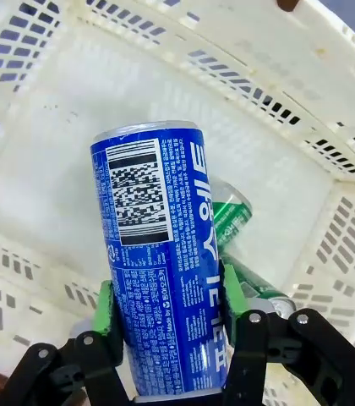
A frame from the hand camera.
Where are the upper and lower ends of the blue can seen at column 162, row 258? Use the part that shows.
column 141, row 124 and column 183, row 393
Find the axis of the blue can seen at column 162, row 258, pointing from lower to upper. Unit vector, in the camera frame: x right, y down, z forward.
(-0.15, -0.99, -0.02)
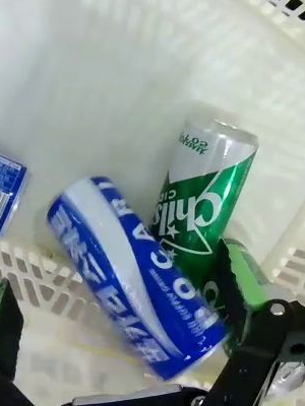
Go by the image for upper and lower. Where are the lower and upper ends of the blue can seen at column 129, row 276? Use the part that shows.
column 191, row 365 and column 69, row 187
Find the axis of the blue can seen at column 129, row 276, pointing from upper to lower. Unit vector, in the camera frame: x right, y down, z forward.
(0.58, 0.79, -0.21)
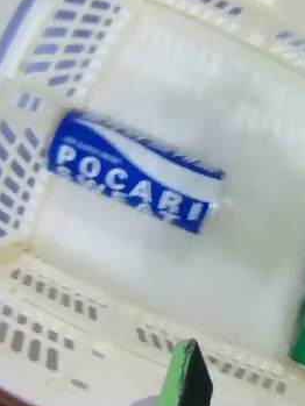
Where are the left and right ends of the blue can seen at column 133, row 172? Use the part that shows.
column 53, row 135 and column 213, row 208
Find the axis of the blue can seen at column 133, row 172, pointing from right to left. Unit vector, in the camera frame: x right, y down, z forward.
(-0.91, -0.41, 0.05)
